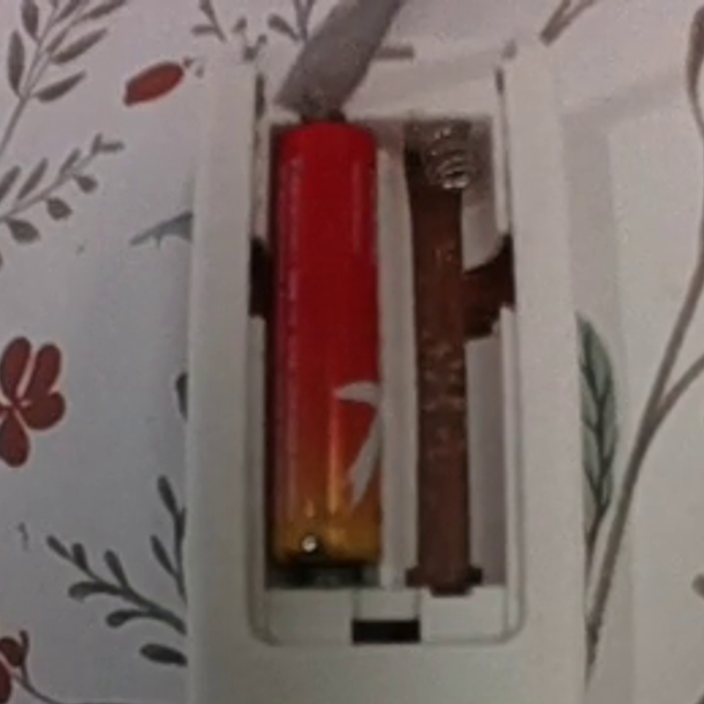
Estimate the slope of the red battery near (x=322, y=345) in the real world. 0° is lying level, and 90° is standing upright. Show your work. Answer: Ends: upper (x=321, y=123); lower (x=325, y=567)
Axis, lower to upper (right, down, forward): x=-0.02, y=-0.96, z=0.28
Up: x=-0.33, y=-0.26, z=-0.91
Result: 0 degrees
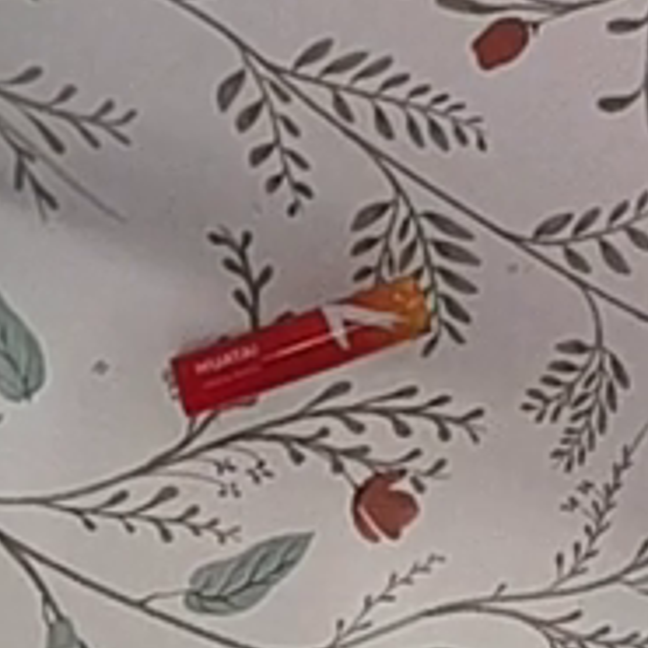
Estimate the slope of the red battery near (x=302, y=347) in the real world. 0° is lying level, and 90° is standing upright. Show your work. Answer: Ends: left (x=176, y=390); right (x=427, y=300)
Axis, right to left (right, down, forward): x=-0.94, y=0.32, z=-0.08
Up: x=0.16, y=0.15, z=-0.98
Result: 1 degree
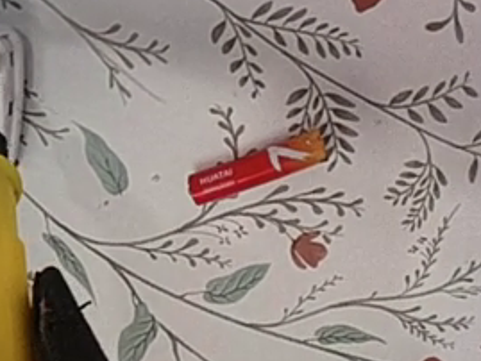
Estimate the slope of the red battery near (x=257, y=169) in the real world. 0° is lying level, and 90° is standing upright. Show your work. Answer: Ends: right (x=323, y=142); left (x=190, y=193)
Axis, left to right (right, down, forward): x=0.93, y=-0.32, z=-0.16
Up: x=-0.07, y=0.27, z=-0.96
Result: 1 degree
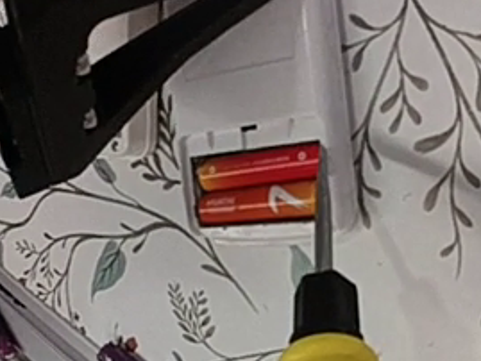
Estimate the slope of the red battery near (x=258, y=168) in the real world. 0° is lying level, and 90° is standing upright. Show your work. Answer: Ends: right (x=321, y=159); left (x=196, y=177)
Axis, left to right (right, down, forward): x=0.82, y=-0.11, z=-0.57
Up: x=-0.63, y=0.08, z=-0.77
Result: 5 degrees
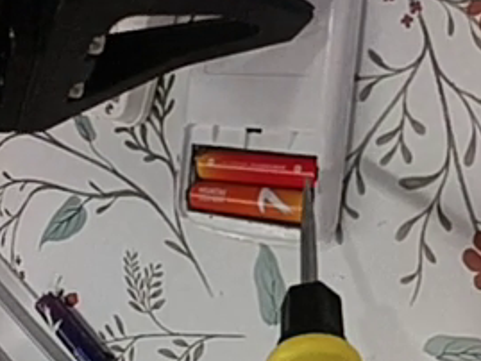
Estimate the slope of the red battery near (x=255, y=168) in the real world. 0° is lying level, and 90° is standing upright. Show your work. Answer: Ends: left (x=194, y=162); right (x=316, y=174)
Axis, right to left (right, down, forward): x=-0.87, y=-0.10, z=0.49
Up: x=-0.51, y=-0.02, z=-0.86
Result: 2 degrees
